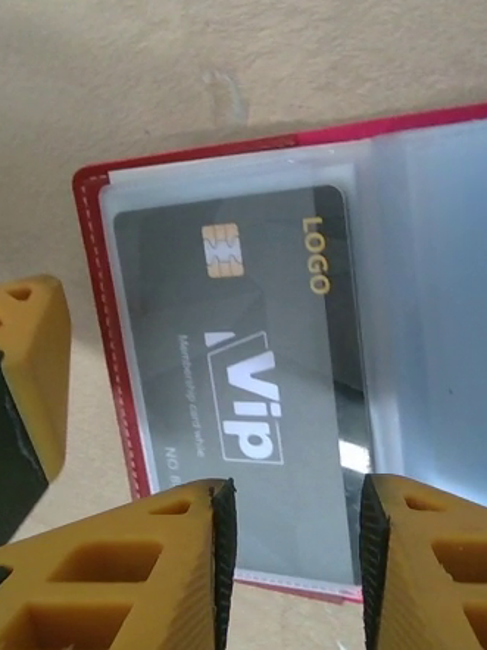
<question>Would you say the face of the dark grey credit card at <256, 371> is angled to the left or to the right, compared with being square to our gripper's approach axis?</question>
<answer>Left</answer>
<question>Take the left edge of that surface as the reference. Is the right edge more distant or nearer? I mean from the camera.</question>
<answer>Nearer</answer>
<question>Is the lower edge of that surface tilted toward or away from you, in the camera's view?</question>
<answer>Away</answer>
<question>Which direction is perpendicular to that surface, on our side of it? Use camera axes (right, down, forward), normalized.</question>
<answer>[-0.47, 0.27, -0.84]</answer>
